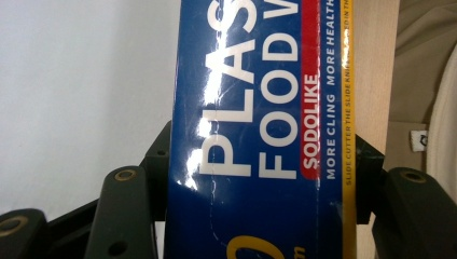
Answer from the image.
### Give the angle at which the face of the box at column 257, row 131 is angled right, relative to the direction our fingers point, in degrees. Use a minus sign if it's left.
-7

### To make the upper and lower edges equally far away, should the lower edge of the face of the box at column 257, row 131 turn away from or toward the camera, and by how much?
Turn it away from the camera by 7°.

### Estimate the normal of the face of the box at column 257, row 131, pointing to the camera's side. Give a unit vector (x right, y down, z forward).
(-0.11, -0.13, -0.98)

